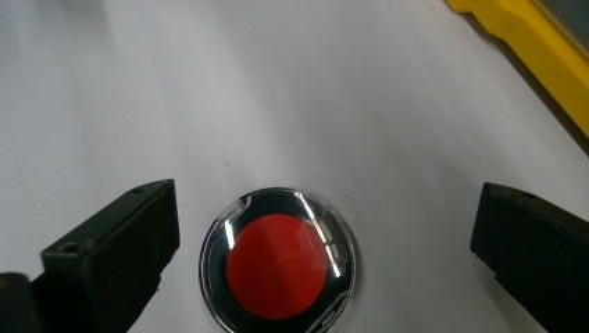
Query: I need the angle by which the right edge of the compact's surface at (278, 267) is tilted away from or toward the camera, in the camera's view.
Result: 3° toward the camera
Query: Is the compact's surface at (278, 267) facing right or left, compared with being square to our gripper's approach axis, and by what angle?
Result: 1° left
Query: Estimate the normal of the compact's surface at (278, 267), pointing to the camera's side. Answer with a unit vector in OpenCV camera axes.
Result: x=0.00, y=-0.32, z=-0.95
